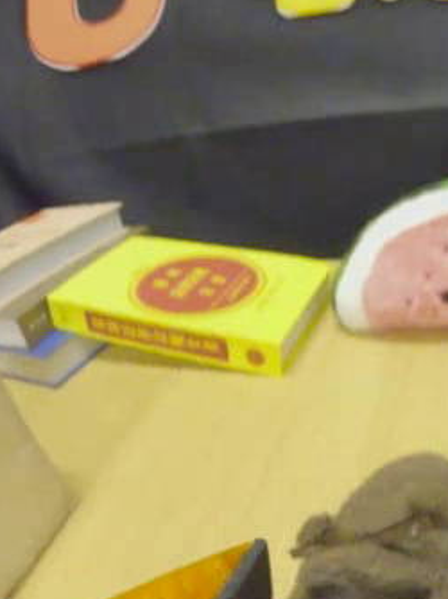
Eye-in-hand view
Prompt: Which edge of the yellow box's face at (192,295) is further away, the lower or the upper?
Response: Upper.

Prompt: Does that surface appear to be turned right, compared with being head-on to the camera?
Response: No.

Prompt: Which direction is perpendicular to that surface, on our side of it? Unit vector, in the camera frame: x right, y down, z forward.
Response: (-0.13, -0.85, -0.50)

